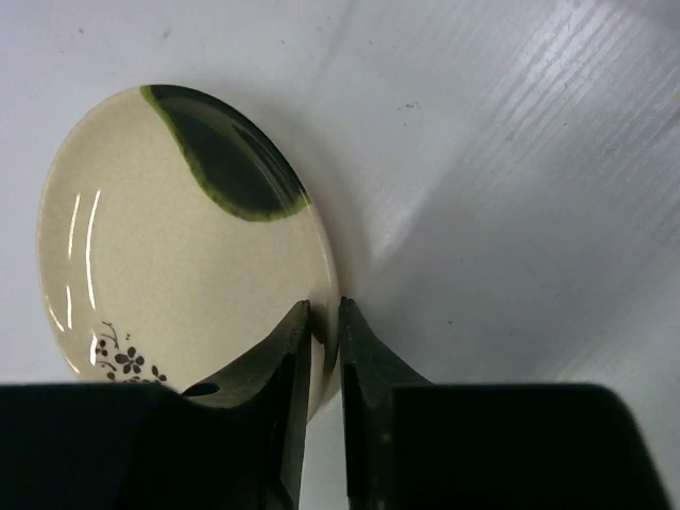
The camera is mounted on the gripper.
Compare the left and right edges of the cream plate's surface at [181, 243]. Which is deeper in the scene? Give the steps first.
Normal (right, down, forward): [-0.35, 0.17, -0.92]
Result: Left.
